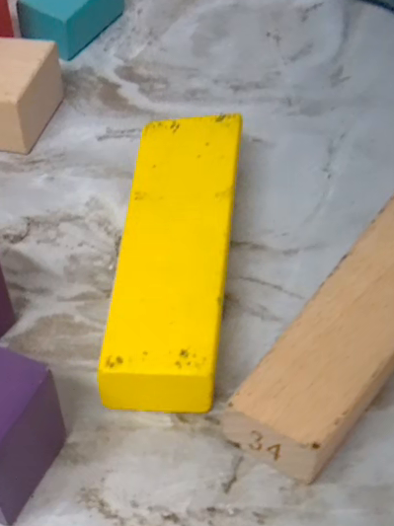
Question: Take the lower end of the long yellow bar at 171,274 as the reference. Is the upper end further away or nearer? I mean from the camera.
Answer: further away

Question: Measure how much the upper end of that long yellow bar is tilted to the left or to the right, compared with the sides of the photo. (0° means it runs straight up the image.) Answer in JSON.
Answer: {"direction": "right", "degrees": 5}

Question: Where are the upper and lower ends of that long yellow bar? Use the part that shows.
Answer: 183,116 and 160,412

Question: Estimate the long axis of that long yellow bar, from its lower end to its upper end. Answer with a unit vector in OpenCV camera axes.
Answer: (0.00, -0.70, 0.72)

